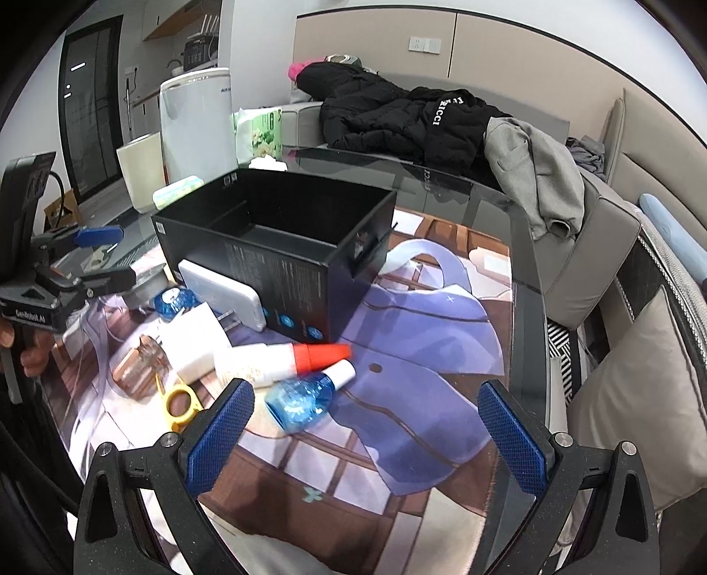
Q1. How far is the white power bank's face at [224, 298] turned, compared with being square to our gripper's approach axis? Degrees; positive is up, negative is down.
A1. -28

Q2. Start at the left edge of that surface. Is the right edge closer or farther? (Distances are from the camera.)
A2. Closer

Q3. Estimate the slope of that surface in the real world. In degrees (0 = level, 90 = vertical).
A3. 89 degrees

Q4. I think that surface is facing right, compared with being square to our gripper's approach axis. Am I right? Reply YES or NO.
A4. NO

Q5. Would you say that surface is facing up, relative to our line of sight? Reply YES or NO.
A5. NO

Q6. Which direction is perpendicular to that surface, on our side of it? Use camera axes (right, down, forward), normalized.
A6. [-0.41, 0.58, -0.71]

